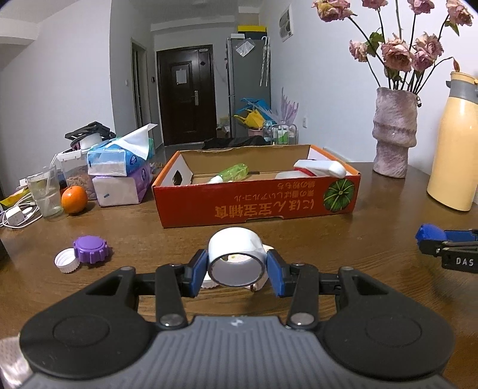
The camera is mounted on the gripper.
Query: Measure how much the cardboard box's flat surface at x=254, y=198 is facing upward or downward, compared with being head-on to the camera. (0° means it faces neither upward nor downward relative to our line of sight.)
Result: downward by 29 degrees
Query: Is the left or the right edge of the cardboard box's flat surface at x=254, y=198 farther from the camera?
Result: the right edge
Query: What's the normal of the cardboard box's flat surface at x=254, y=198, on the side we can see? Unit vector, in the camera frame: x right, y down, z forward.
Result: (0.09, 0.46, -0.88)
